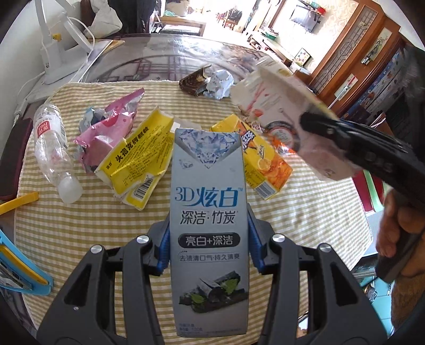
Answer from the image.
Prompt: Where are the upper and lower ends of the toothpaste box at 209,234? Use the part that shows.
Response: 209,128 and 210,337

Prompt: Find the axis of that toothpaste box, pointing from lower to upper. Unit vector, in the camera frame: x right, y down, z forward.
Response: (0.00, -0.95, 0.32)

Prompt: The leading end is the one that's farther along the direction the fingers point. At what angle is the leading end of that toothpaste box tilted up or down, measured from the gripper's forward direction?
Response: Up by 54 deg

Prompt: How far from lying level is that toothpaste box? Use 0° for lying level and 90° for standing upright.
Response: 8 deg

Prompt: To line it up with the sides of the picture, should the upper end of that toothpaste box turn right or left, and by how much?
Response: 0 deg

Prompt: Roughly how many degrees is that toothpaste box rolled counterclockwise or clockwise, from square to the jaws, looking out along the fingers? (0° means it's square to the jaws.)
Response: 0 deg

